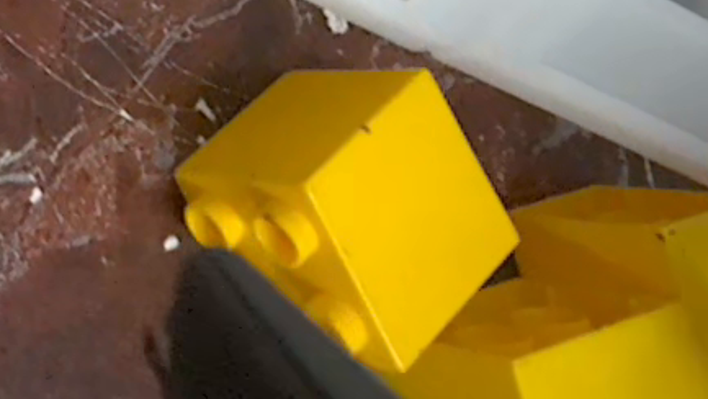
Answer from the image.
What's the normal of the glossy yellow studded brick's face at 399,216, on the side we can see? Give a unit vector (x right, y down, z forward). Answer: (0.74, -0.01, -0.67)
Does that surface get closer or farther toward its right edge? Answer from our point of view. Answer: Farther
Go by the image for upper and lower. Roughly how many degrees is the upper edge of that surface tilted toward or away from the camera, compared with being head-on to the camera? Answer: 1 deg away from the camera
